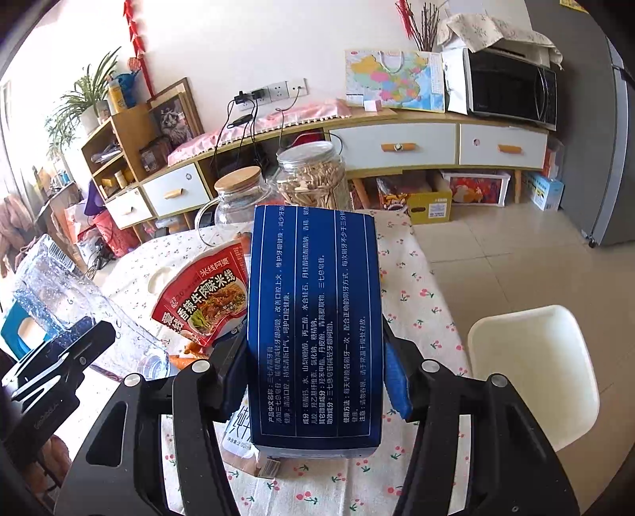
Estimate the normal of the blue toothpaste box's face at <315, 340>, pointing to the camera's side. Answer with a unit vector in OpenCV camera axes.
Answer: x=0.04, y=-0.34, z=-0.94
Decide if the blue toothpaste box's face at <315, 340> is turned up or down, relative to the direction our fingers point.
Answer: up
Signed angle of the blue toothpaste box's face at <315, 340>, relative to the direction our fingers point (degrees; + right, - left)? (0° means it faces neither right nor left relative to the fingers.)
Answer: 2
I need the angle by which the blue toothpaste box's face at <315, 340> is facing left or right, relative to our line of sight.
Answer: right by 2 degrees
